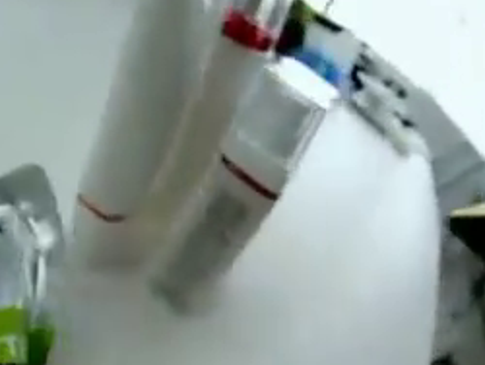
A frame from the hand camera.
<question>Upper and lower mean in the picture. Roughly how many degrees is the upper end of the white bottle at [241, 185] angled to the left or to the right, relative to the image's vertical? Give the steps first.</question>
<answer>Ends: upper [301, 65]; lower [167, 300]
Result: 30 degrees to the right.</answer>
